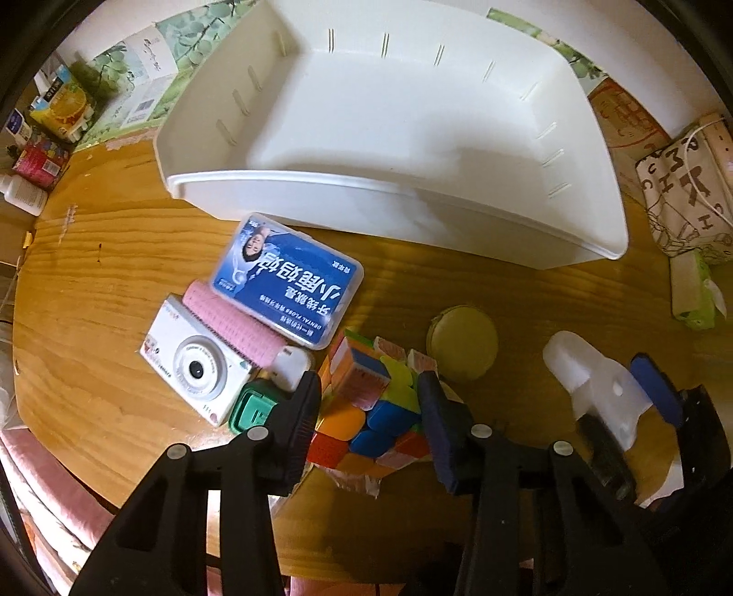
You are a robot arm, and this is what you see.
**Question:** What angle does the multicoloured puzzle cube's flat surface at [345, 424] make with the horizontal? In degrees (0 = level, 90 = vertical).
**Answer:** 17°.

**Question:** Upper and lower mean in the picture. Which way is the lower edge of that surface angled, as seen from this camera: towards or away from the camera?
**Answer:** Away.

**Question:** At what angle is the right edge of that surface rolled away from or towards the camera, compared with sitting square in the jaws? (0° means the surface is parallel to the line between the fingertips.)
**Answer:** Towards by 1°.

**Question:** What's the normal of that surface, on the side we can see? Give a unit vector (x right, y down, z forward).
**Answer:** x=-0.01, y=0.18, z=-0.98

